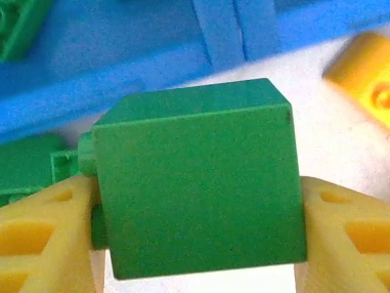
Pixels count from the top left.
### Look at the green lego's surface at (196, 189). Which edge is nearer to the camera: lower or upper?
Upper.

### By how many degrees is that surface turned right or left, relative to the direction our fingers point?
1° left.

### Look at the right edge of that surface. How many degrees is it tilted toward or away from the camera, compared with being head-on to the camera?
1° toward.

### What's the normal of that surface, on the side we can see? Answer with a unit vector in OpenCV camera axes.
[-0.02, 0.30, -0.95]

